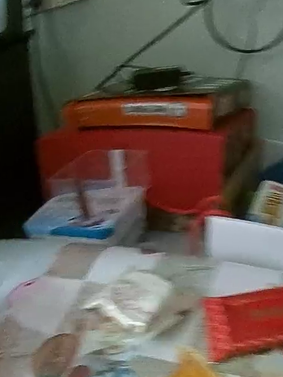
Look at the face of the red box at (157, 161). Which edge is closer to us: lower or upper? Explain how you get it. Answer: Normal (right, down, forward): (-0.45, 0.22, -0.87)
Result: The upper edge
